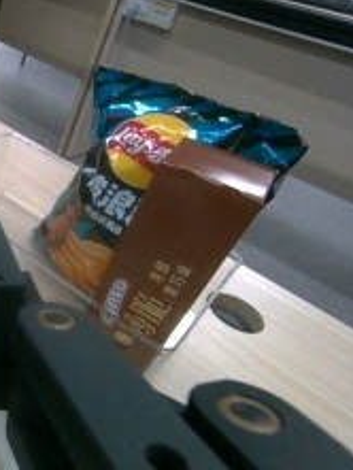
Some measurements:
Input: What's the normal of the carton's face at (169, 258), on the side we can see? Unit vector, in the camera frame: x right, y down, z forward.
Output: (-0.25, 0.43, -0.87)
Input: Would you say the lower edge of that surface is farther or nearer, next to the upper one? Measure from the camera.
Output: farther
